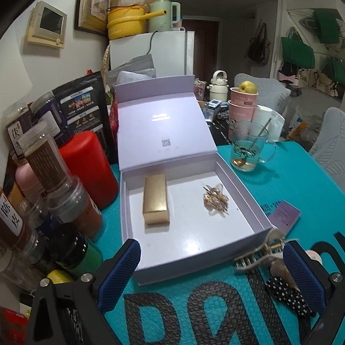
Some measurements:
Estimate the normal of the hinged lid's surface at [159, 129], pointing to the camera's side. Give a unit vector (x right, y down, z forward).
(0.01, -0.44, -0.90)

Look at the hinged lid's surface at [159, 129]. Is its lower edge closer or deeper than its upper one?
closer

